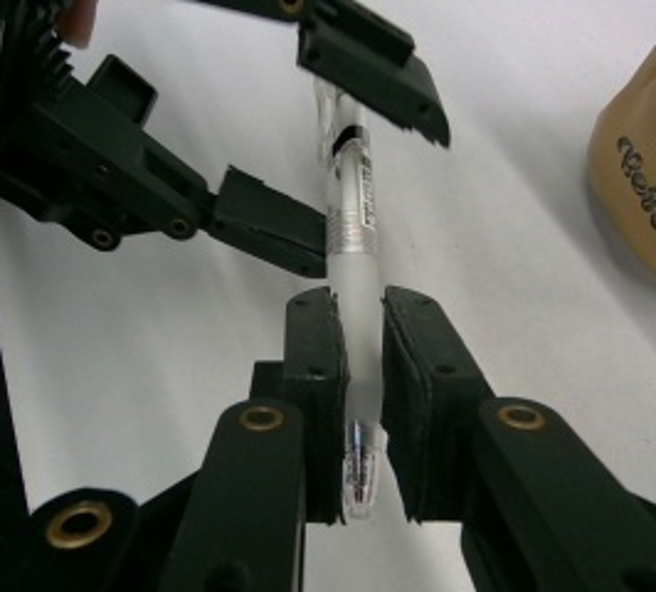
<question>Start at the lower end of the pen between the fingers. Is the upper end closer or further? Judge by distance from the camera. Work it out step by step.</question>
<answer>Ends: upper (342, 78); lower (371, 516)
Axis, lower to upper (right, down, forward): x=-0.04, y=-0.89, z=0.45
Result: further</answer>
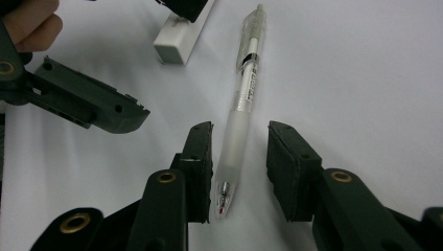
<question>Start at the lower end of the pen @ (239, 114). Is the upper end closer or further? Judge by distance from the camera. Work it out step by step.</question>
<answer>Ends: upper (259, 4); lower (220, 218)
Axis, lower to upper (right, down, forward): x=0.19, y=-0.90, z=0.39
Result: further</answer>
